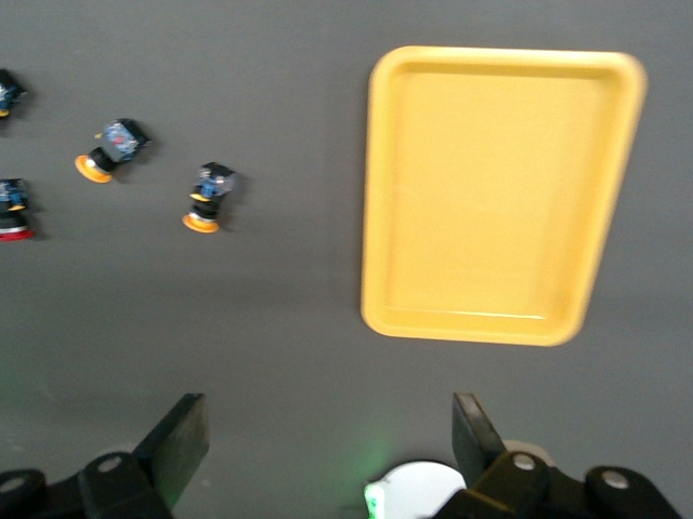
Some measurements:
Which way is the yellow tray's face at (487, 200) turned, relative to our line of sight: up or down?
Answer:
down
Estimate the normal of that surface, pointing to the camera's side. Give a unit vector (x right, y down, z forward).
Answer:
x=-0.09, y=0.39, z=-0.92
